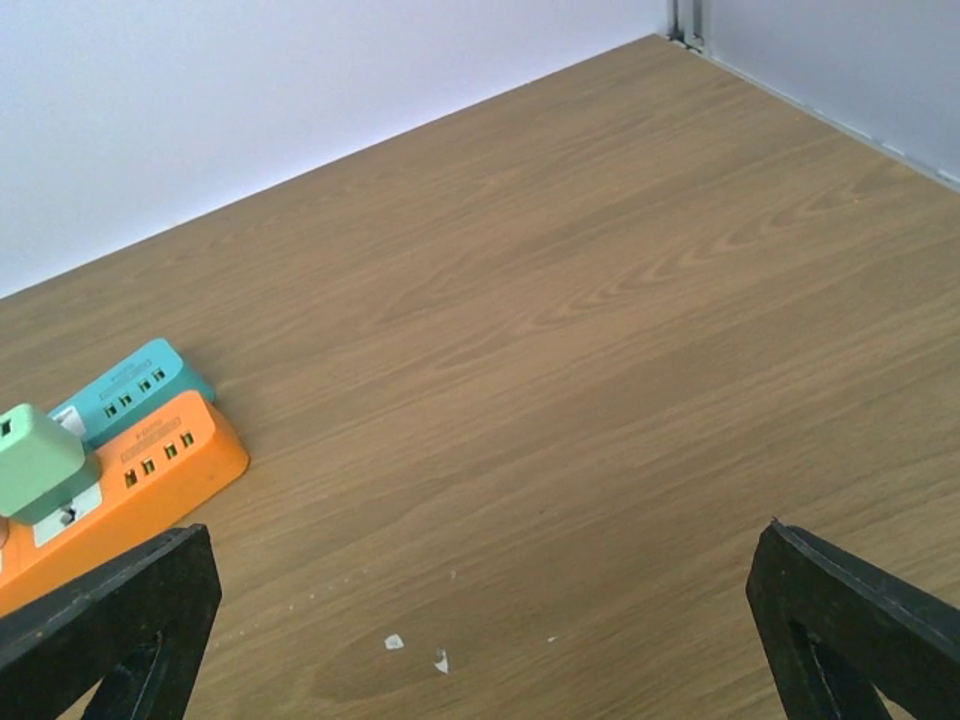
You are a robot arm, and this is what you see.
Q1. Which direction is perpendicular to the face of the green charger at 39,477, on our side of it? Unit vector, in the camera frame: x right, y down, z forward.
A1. [0.60, 0.47, -0.65]

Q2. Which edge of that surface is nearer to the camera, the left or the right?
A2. the left edge

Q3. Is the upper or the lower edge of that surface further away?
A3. the lower edge

